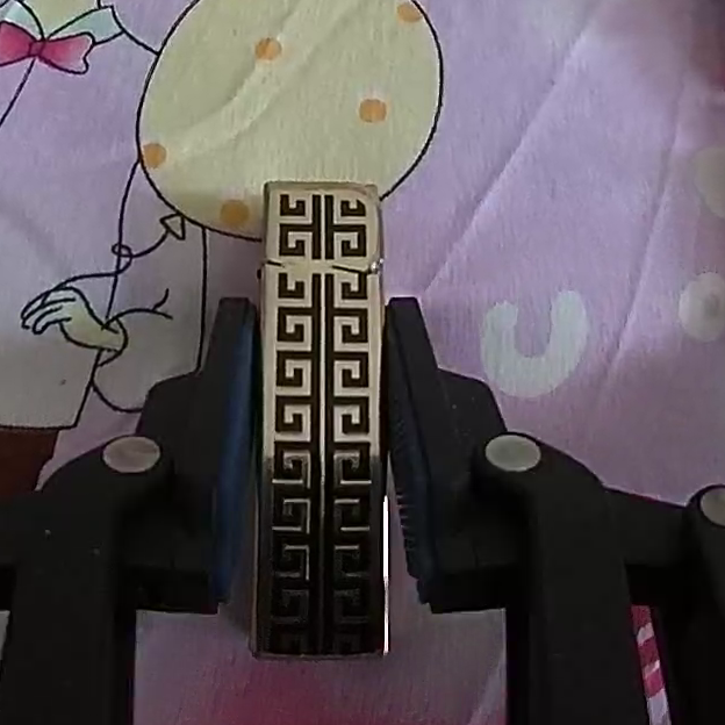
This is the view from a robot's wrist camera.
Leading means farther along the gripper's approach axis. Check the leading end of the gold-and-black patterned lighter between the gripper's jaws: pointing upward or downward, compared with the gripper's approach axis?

Up

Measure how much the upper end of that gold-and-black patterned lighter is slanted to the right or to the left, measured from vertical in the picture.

Right by 1°

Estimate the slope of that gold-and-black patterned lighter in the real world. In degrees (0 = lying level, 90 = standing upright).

1°

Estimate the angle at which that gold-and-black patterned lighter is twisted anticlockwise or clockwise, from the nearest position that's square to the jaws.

Clockwise by 1°

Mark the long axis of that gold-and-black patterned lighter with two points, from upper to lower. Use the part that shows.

(323,180) and (318,658)

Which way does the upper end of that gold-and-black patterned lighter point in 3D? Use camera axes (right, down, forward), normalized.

(-0.01, -0.98, 0.18)

